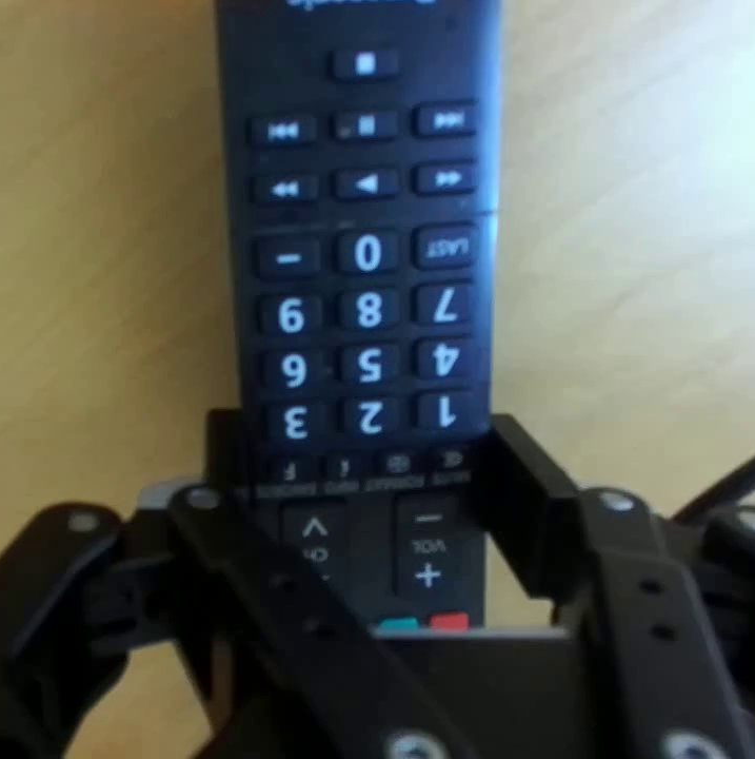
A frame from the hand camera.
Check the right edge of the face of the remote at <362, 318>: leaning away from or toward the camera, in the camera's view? away from the camera
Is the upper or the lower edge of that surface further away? the lower edge
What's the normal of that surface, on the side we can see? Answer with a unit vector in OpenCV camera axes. (0.21, 0.27, -0.94)
